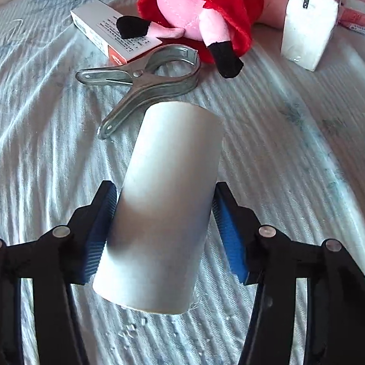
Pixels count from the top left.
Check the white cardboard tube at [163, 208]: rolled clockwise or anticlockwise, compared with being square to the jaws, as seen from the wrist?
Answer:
Clockwise
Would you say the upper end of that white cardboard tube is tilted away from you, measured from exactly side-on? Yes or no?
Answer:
Yes
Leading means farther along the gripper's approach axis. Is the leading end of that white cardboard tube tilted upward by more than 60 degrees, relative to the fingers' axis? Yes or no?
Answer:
No
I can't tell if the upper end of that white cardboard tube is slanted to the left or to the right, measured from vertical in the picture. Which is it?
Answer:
Right
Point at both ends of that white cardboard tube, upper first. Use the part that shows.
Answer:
[187, 102] and [136, 311]
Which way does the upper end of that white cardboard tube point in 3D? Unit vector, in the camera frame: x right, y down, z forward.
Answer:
(0.20, -0.94, 0.28)
